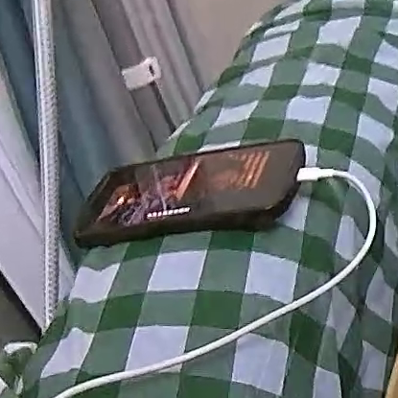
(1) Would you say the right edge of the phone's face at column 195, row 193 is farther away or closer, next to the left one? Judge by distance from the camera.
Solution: closer
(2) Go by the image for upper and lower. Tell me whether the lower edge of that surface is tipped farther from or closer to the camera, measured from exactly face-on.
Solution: closer
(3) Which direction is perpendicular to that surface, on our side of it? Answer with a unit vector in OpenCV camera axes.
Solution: x=-0.33, y=-0.79, z=-0.52
